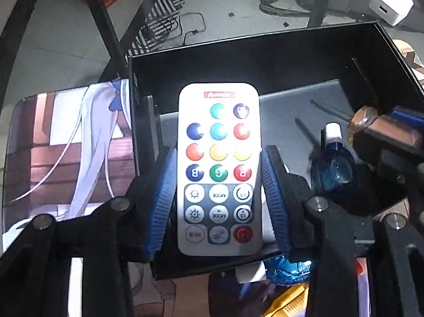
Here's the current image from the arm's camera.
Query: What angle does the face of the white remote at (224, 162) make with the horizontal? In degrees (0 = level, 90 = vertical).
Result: 11°.
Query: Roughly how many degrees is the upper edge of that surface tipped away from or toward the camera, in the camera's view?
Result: Away by 7°.
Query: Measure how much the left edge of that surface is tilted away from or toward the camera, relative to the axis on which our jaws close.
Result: Away by 1°.
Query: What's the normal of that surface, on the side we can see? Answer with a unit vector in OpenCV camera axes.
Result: (-0.03, -0.13, -0.99)
